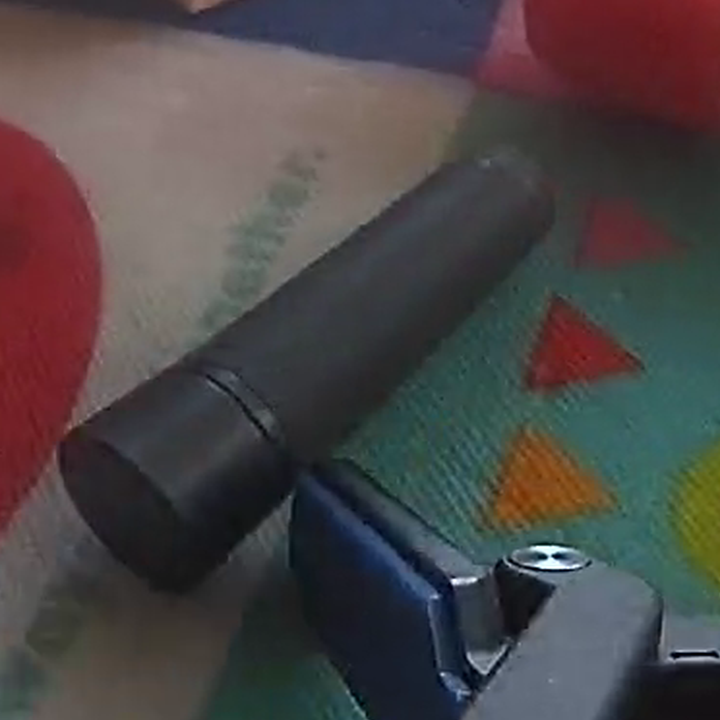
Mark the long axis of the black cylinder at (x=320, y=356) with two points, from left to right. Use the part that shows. (x=102, y=545) and (x=530, y=159)
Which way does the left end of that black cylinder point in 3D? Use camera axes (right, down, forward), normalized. [-0.56, 0.52, -0.65]
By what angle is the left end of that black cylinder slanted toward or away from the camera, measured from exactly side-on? 41 degrees toward
